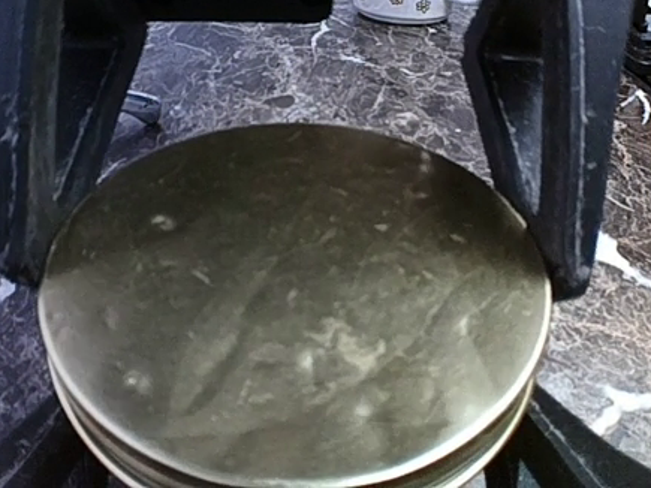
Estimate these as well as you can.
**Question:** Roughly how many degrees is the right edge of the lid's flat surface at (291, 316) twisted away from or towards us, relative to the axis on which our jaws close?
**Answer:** 1° away from us.

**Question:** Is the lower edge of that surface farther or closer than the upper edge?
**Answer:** Closer.

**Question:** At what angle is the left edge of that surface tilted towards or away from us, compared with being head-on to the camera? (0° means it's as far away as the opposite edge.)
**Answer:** 0°.

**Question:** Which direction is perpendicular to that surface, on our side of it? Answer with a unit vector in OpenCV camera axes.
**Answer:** x=0.04, y=-0.72, z=-0.70

